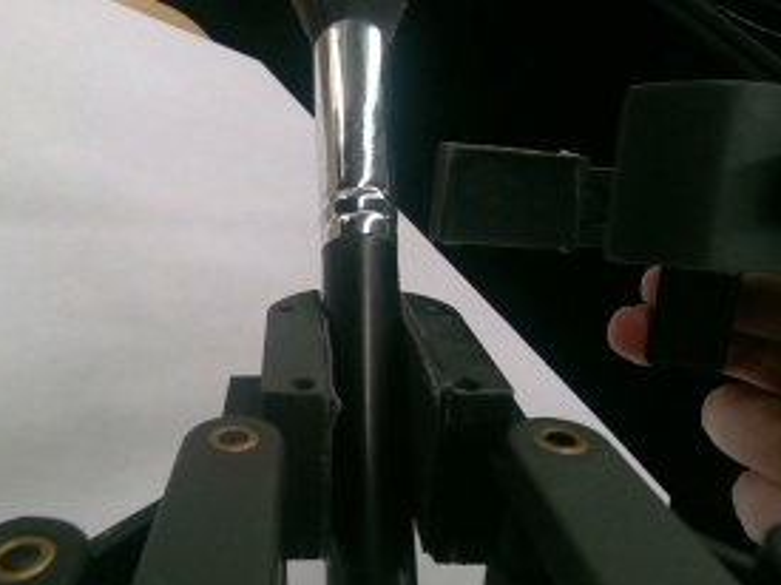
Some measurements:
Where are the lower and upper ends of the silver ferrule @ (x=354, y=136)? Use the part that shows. (x=359, y=240) and (x=349, y=22)
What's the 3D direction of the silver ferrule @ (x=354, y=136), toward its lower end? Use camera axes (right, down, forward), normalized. (0.06, 0.90, -0.42)
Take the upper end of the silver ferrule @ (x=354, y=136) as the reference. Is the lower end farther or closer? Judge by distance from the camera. Closer
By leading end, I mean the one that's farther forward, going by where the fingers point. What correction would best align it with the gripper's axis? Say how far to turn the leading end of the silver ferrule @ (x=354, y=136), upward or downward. Turn it down by 52 deg
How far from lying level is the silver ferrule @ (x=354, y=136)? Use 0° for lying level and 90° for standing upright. 25 deg
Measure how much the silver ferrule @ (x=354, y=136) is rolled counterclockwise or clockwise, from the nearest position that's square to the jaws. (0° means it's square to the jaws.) 0 deg
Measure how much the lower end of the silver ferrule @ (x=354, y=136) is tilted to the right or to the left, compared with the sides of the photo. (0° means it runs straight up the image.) Right by 3 deg
